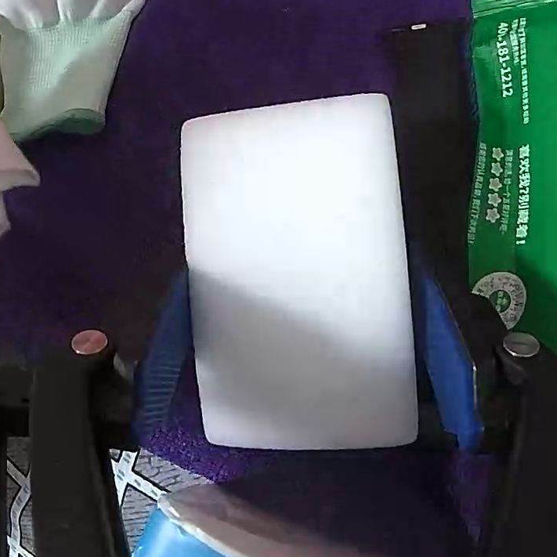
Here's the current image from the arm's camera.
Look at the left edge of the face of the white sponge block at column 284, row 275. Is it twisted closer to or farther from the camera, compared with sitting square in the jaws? farther
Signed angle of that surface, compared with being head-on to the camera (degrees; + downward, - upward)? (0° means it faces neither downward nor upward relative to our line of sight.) -8
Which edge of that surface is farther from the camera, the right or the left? left
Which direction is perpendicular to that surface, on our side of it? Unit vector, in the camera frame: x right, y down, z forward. (-0.35, -0.13, -0.93)
